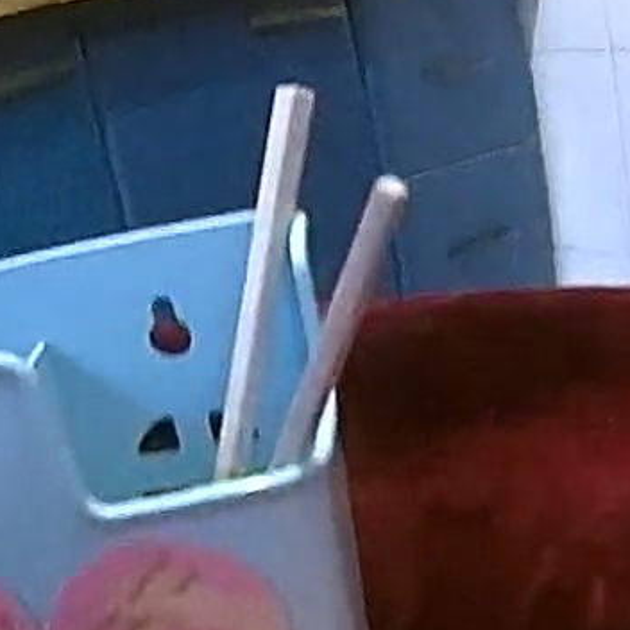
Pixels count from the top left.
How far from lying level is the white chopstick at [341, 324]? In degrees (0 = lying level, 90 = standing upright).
55 deg

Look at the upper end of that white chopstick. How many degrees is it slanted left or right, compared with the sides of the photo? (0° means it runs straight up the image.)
right by 22 deg

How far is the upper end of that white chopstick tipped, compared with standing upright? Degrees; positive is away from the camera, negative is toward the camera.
-26

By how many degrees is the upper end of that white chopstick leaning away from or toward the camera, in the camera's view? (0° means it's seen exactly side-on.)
toward by 40 deg

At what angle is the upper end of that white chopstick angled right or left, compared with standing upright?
right by 26 deg

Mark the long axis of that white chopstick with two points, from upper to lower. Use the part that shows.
[399, 178] and [282, 471]

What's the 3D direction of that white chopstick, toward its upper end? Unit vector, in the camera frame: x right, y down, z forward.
[0.27, -0.73, -0.63]

